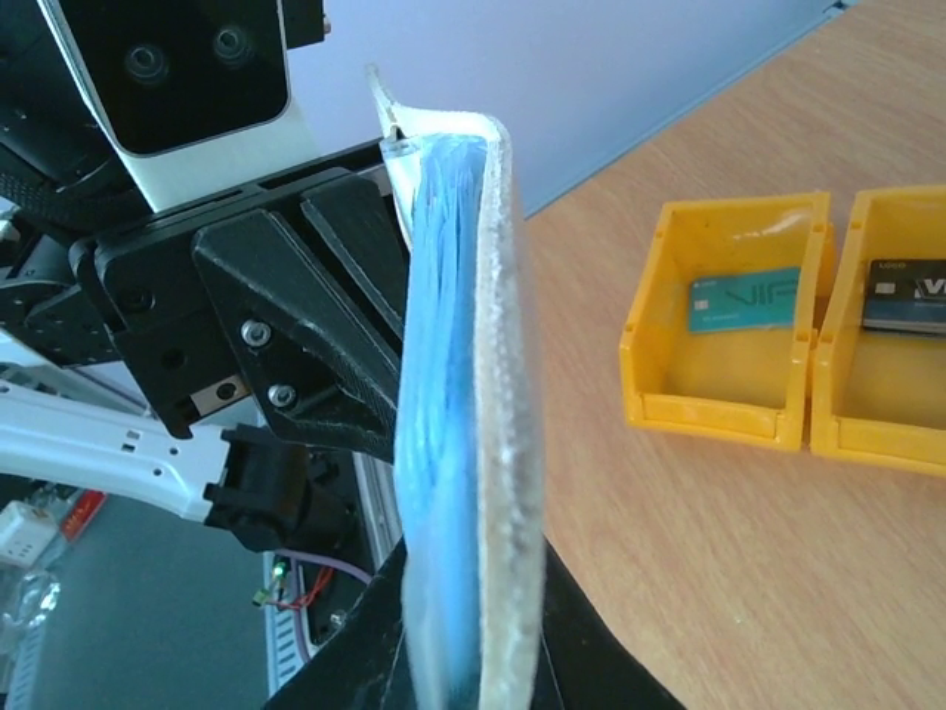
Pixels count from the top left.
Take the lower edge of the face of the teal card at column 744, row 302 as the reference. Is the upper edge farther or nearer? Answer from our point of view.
Farther

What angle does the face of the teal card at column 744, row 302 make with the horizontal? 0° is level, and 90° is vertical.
2 deg

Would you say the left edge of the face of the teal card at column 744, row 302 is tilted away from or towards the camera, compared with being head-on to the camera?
Away from the camera

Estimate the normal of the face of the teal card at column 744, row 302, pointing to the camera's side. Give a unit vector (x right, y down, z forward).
[-0.49, -0.50, -0.72]

